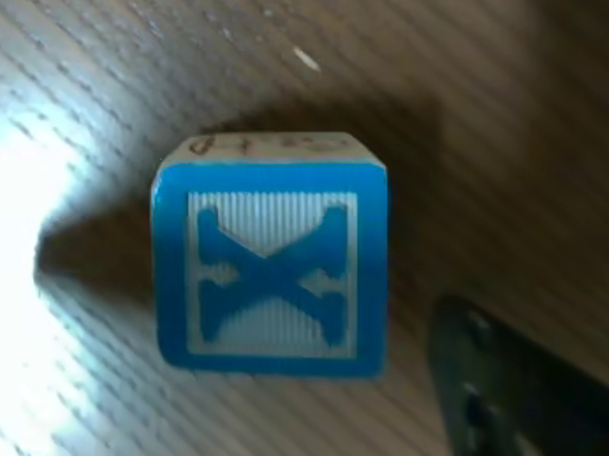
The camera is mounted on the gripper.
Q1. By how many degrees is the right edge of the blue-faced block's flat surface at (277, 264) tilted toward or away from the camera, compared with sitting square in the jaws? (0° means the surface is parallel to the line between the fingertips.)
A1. 7 deg toward

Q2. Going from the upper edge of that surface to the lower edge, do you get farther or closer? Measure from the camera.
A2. Farther

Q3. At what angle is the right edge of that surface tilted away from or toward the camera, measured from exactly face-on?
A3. 1 deg away

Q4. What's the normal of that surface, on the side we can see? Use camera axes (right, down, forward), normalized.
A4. [0.07, 0.26, -0.96]

